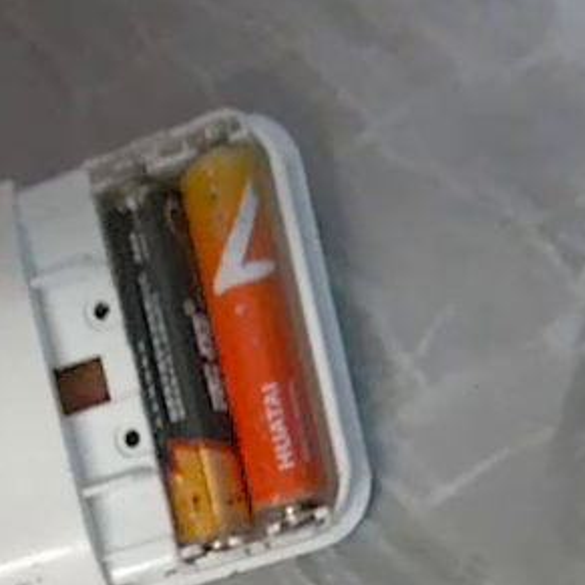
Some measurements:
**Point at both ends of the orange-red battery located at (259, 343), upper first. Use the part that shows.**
(219, 147) and (297, 524)

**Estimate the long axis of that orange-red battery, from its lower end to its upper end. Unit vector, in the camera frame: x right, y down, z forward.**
(-0.23, -0.95, 0.23)

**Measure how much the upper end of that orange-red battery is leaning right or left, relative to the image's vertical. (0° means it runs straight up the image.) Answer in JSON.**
{"direction": "left", "degrees": 12}

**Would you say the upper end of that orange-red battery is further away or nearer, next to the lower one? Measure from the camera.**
further away

